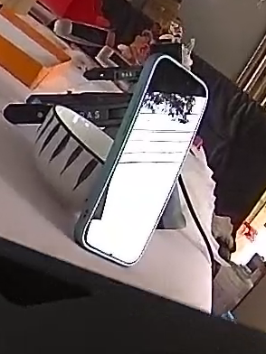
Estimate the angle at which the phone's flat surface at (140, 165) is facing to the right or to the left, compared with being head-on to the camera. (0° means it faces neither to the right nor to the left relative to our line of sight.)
44 degrees to the right
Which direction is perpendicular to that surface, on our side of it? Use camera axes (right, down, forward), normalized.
[0.67, 0.22, -0.70]
